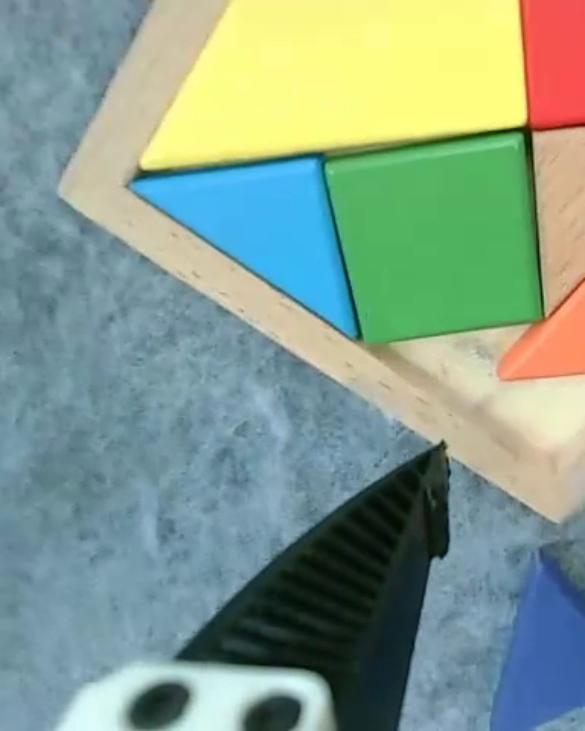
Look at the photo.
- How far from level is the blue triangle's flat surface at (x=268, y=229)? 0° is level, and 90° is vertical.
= 2°
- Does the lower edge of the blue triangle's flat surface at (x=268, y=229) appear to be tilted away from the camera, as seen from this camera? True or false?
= true
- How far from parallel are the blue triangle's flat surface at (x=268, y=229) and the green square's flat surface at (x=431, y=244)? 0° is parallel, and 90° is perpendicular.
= 1°
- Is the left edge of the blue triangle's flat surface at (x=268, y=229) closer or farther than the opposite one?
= farther
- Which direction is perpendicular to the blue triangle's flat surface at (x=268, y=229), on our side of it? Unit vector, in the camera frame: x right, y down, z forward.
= (-0.26, 0.46, -0.85)
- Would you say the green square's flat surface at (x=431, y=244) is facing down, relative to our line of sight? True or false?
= true
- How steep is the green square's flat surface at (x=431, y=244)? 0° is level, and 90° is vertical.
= 1°
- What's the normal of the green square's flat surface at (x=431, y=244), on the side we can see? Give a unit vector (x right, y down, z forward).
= (-0.26, 0.44, -0.86)
